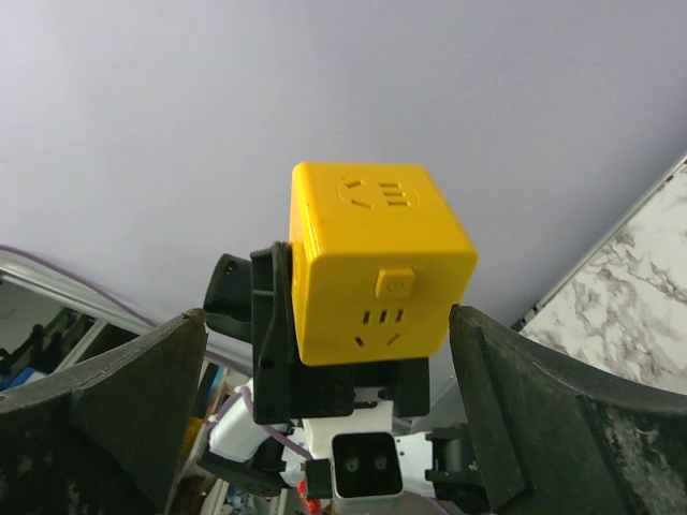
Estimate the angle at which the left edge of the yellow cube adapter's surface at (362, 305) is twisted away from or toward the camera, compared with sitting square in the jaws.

Toward by 8°

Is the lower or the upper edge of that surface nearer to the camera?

Upper

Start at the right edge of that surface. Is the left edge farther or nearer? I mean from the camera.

Nearer

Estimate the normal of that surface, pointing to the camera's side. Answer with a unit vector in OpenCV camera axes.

(0.14, 0.64, -0.76)

